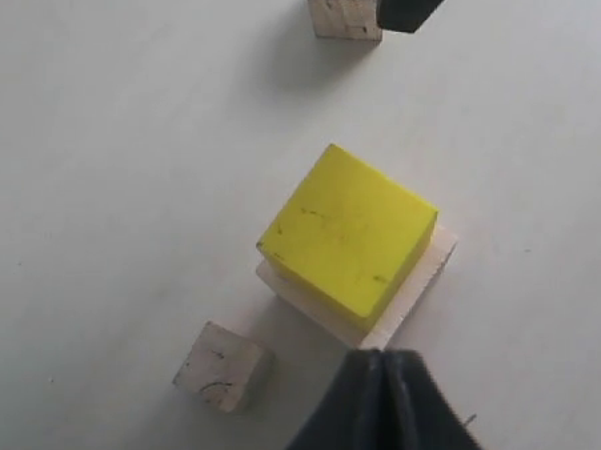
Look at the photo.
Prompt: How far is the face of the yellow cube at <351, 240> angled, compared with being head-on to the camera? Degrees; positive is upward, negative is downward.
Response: 13

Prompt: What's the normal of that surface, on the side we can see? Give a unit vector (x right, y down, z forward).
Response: [-0.13, -0.25, -0.96]

